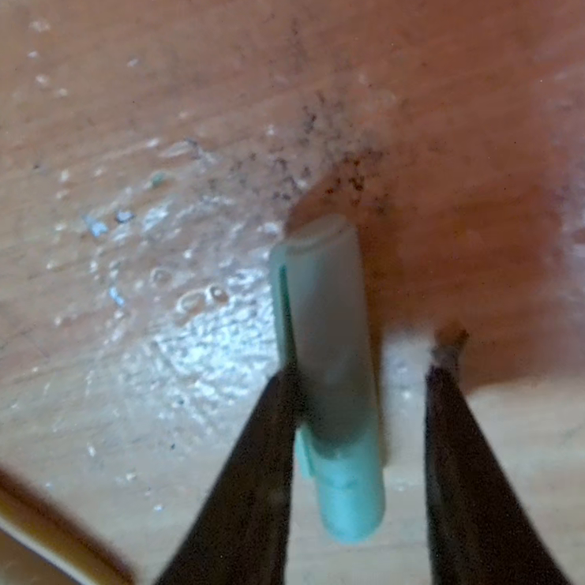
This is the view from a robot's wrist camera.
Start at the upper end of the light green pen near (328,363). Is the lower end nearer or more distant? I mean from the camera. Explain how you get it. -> Ends: lower (359,540); upper (303,220)
Axis, upper to lower (right, down, forward): x=0.20, y=0.85, z=0.48
Result: more distant
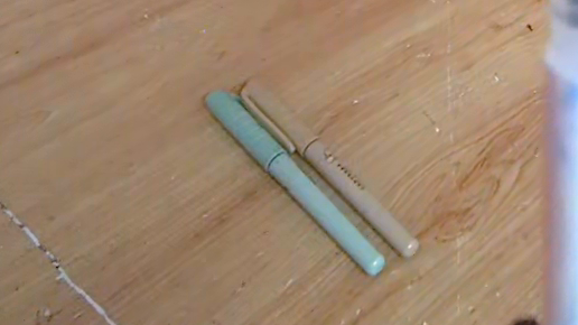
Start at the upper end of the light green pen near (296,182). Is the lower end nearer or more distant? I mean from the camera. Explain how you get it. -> Ends: lower (381,270); upper (210,93)
Axis, upper to lower (right, down, forward): x=0.62, y=0.61, z=-0.49
Result: nearer
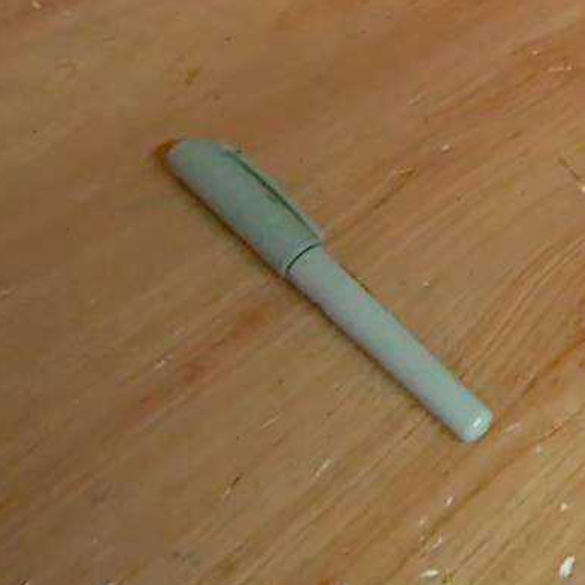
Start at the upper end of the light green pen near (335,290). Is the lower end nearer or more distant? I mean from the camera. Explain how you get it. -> Ends: lower (482,436); upper (181,135)
Axis, upper to lower (right, down, forward): x=0.62, y=0.67, z=-0.41
Result: nearer
